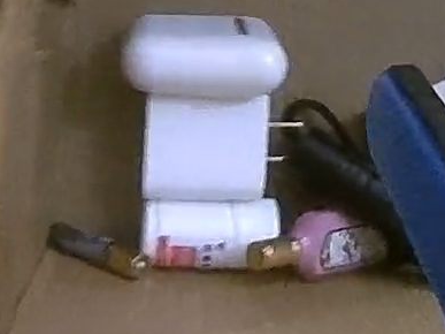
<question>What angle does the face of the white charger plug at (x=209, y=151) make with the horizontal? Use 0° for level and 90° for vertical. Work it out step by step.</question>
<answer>Normal (right, down, forward): x=0.12, y=0.20, z=-0.97
Up: x=0.11, y=-0.13, z=-0.99
Result: 19 degrees</answer>
